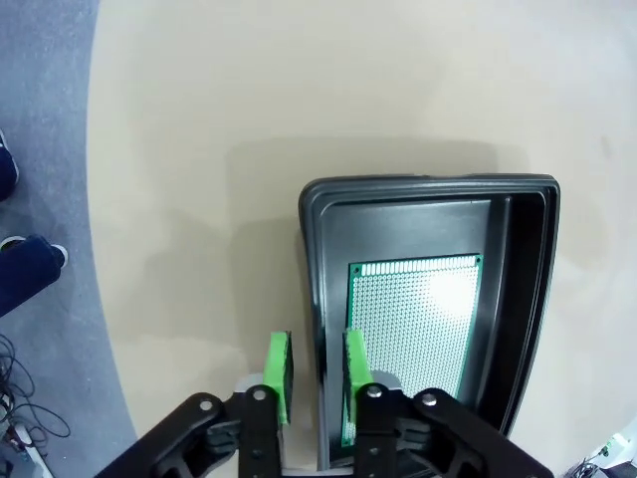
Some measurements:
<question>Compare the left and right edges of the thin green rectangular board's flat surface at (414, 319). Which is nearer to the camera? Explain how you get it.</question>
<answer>Normal (right, down, forward): (0.23, 0.23, -0.95)
Result: Left.</answer>
